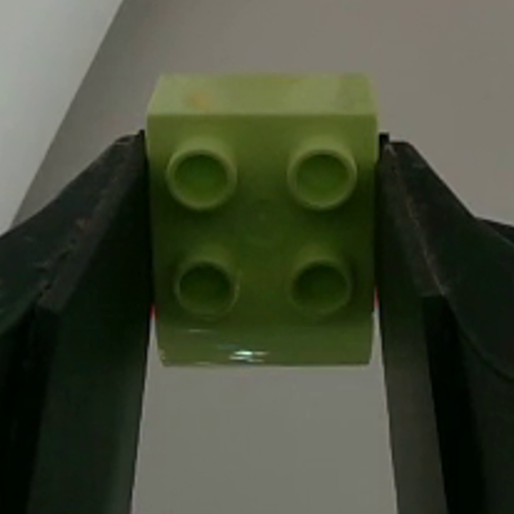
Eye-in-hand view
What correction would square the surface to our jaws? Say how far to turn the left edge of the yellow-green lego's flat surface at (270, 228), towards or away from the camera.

turn it away from the camera by 1 degree

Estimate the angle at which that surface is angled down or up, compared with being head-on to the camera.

down by 29 degrees

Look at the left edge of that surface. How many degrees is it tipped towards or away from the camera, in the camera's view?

away from the camera by 1 degree

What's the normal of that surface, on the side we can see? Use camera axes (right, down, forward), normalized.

[-0.03, 0.51, -0.86]

